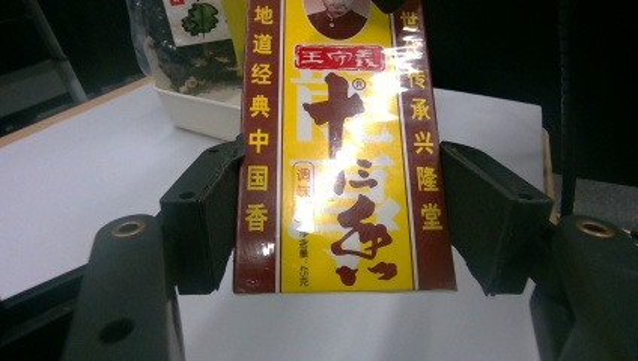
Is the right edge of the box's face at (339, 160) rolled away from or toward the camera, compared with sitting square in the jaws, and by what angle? away by 3°
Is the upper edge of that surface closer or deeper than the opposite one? deeper
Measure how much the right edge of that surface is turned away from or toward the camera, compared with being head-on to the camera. away by 7°
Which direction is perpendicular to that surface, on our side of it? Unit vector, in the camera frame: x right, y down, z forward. [0.05, -0.28, -0.96]
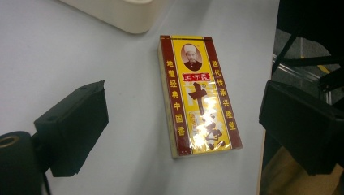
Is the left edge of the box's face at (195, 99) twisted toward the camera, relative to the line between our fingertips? yes
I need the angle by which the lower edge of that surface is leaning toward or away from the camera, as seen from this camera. toward by 24°
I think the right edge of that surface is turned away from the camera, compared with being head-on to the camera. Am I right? yes
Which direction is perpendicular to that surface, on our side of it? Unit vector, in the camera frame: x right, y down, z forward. [0.21, -0.40, -0.89]
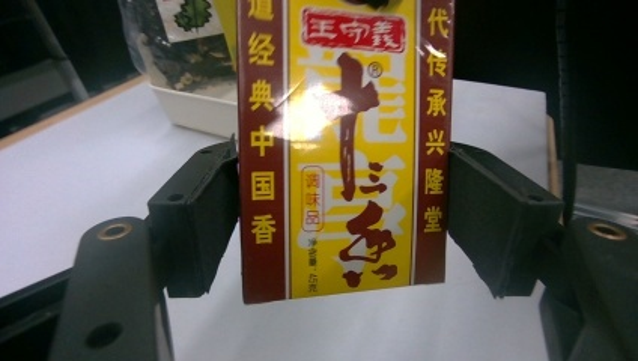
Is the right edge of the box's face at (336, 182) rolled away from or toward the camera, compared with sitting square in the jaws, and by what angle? away by 11°
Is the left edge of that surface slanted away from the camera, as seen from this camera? no
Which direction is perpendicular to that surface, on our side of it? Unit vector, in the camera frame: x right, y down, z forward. [0.19, -0.03, -0.98]
